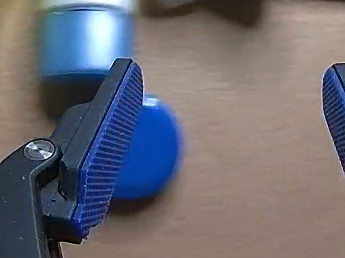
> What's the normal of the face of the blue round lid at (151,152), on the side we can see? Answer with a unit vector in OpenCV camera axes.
x=0.18, y=-0.08, z=-0.98
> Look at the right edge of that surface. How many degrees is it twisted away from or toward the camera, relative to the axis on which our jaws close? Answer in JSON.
{"direction": "away", "degrees": 17}
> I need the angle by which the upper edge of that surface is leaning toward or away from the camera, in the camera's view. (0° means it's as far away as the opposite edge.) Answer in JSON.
{"direction": "away", "degrees": 1}
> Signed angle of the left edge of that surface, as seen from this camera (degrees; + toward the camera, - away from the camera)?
8
